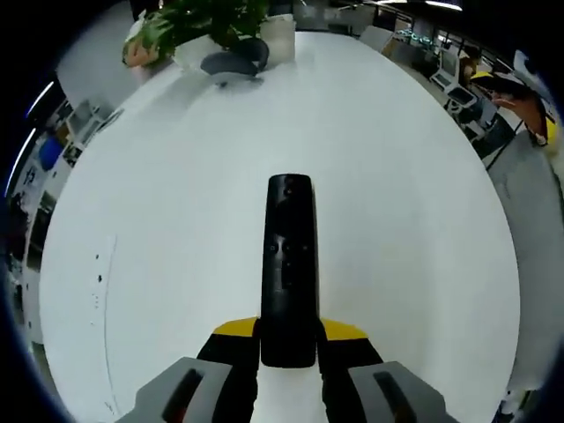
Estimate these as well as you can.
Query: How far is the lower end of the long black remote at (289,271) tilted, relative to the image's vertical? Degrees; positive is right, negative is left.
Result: -1
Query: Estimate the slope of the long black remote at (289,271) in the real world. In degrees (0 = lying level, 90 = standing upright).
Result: 2°.
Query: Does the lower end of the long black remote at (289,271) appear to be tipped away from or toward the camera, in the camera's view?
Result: Toward the camera.
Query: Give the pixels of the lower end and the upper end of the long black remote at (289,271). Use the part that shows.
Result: (288,368) and (290,174)
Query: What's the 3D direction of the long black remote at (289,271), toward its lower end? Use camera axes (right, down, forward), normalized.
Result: [-0.03, 0.88, -0.48]
